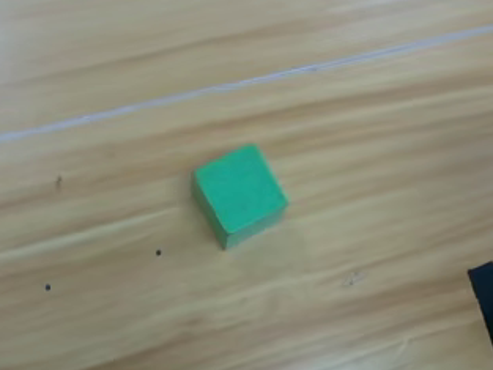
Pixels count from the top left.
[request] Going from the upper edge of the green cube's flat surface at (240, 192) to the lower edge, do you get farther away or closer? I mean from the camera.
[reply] closer
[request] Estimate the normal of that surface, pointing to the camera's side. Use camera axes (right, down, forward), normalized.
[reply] [0.07, -0.31, -0.95]
